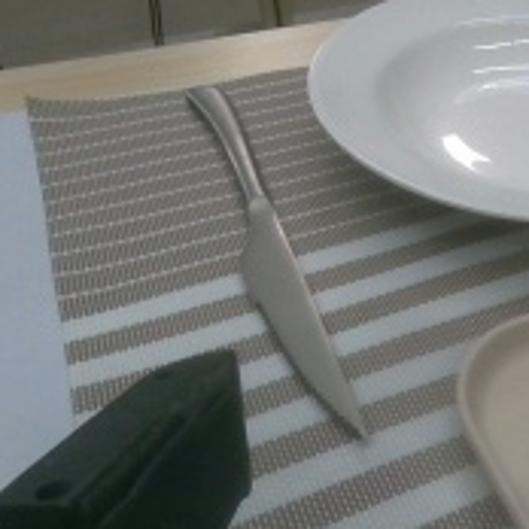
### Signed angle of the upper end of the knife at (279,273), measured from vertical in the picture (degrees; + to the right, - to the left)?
-20

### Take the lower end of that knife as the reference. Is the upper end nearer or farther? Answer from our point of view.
farther

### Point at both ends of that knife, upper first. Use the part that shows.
(209,84) and (343,444)

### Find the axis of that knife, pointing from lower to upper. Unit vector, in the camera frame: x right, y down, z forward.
(-0.21, -0.63, 0.75)

